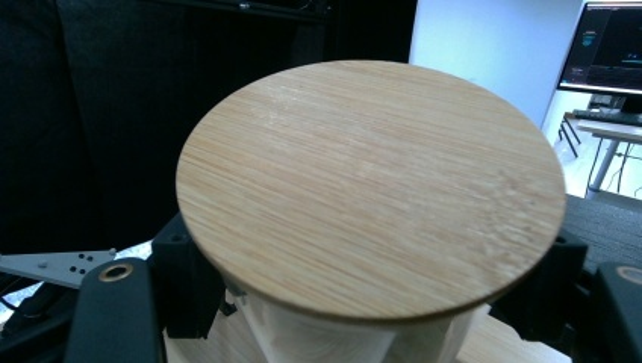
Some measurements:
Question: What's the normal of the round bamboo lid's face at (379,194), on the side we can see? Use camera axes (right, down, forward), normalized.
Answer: (-0.03, -0.69, -0.72)

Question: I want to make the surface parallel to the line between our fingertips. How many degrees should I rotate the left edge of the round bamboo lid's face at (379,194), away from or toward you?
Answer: Turn it 2 deg toward me

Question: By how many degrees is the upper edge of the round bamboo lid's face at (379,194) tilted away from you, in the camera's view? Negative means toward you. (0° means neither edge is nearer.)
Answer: 42

